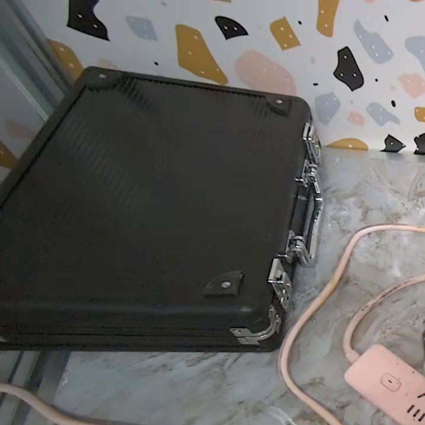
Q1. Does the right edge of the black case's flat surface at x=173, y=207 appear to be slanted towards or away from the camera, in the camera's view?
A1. towards the camera

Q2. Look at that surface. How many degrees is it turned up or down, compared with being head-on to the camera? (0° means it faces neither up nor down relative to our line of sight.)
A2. up by 50 deg

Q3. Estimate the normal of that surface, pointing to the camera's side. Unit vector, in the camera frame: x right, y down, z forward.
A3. x=-0.30, y=-0.73, z=-0.62

